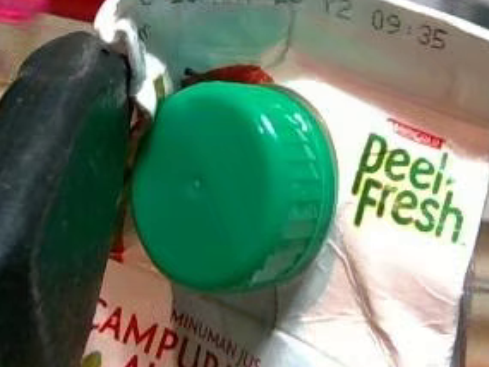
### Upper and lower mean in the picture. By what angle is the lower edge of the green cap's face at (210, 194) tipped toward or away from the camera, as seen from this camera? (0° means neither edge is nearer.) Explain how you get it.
Normal (right, down, forward): [-0.51, 0.11, -0.85]
Result: away by 8 deg

